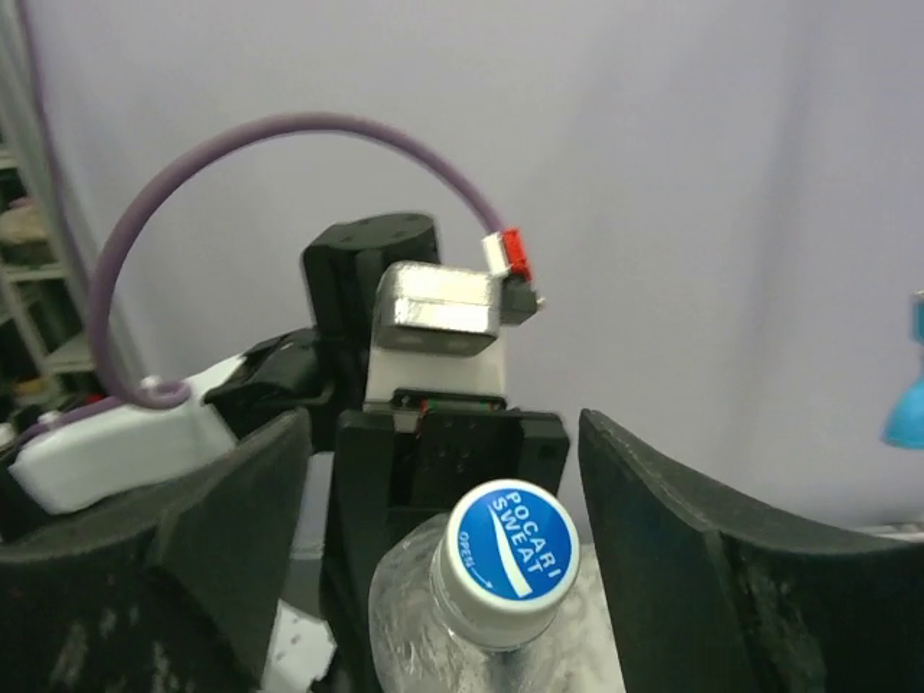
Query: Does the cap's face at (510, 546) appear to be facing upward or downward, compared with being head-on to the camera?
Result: Up.
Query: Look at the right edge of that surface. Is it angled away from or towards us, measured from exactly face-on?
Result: Away.
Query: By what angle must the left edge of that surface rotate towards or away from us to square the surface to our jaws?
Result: Turn it away from us by 8°.
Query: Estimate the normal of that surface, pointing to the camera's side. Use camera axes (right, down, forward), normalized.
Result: x=0.11, y=-0.58, z=-0.81
